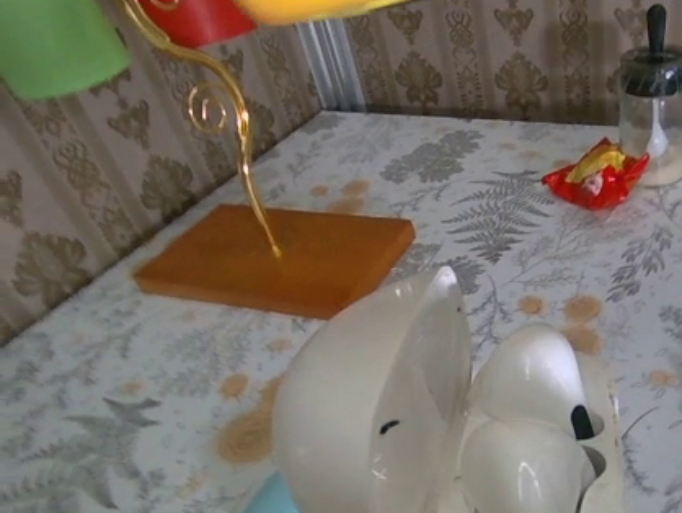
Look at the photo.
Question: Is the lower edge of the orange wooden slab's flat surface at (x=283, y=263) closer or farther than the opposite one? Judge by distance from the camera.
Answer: Closer

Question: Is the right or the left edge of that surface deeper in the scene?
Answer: Left

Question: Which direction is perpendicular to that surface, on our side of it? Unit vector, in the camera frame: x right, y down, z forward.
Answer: (-0.28, -0.80, -0.53)

